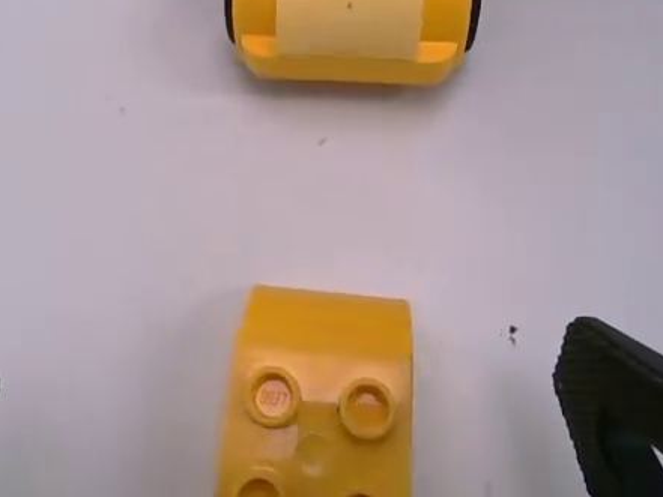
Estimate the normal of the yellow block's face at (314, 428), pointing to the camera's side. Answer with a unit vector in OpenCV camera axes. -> [0.01, -0.30, -0.95]
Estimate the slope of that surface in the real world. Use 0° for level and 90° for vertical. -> 1°.
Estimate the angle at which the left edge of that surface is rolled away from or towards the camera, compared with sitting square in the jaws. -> 4° away from the camera.
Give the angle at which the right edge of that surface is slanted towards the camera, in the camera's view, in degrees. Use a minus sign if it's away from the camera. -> 1
